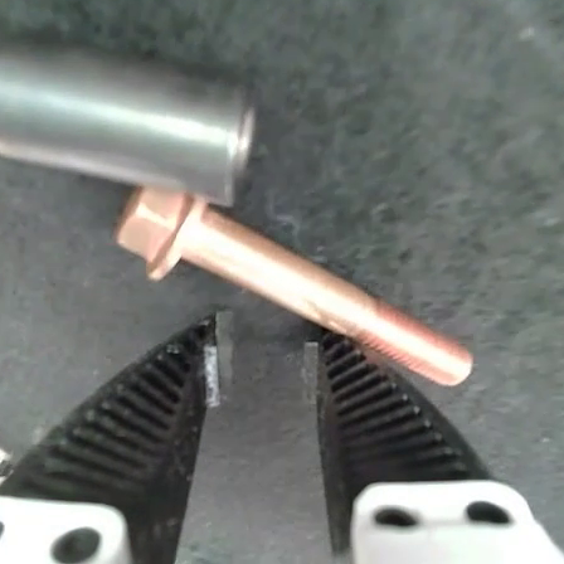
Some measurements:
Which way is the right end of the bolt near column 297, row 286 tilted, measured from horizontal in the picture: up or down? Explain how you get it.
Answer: Ends: right column 470, row 372; left column 128, row 202
Result: down
